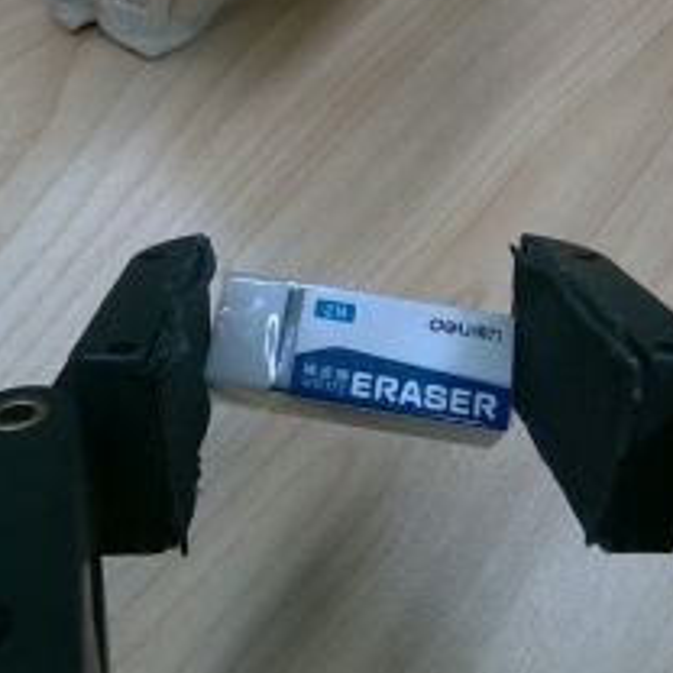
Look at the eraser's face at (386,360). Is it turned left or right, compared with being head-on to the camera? right
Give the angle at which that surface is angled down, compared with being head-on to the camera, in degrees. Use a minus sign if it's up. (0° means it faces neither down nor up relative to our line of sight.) -17
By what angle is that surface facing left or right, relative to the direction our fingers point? 4° right
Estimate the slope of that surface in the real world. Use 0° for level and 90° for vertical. 5°
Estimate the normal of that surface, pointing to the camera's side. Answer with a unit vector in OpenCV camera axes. x=0.08, y=-0.33, z=-0.94
